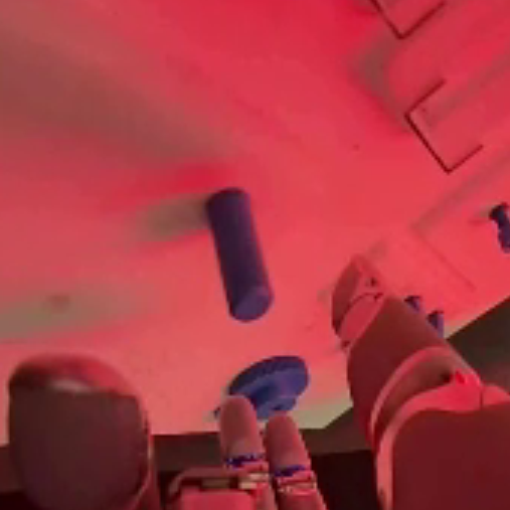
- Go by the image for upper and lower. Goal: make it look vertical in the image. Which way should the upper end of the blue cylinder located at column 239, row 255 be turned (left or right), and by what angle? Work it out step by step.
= Ends: upper column 223, row 190; lower column 254, row 319
Result: Turn it 14° right
